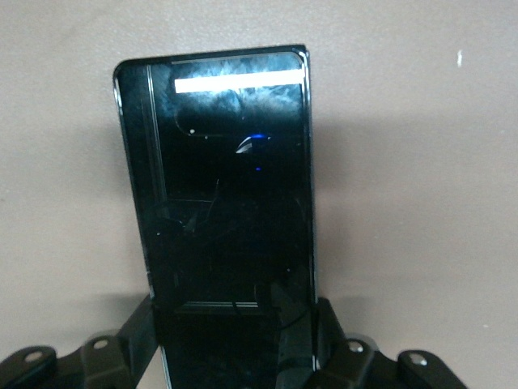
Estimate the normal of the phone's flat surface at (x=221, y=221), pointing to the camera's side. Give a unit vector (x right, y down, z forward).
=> [-0.04, 0.25, -0.97]
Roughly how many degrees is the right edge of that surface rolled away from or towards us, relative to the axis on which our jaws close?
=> 3 deg towards.
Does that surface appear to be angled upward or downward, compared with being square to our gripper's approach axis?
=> Down.
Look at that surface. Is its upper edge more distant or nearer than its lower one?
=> Nearer.
